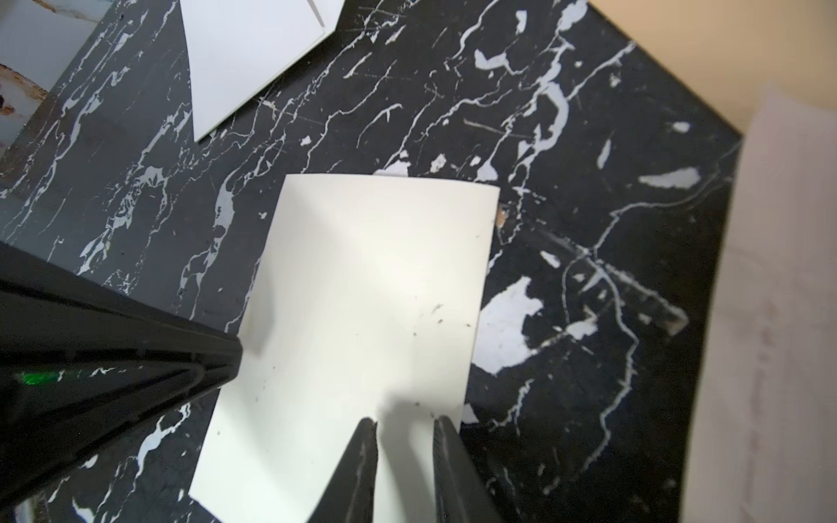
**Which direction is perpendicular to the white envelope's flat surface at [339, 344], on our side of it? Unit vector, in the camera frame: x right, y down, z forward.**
[-0.29, -0.26, -0.92]

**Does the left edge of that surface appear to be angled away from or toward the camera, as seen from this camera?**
away from the camera

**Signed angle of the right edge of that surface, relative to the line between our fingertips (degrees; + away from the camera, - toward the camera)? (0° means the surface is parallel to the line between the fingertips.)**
-19

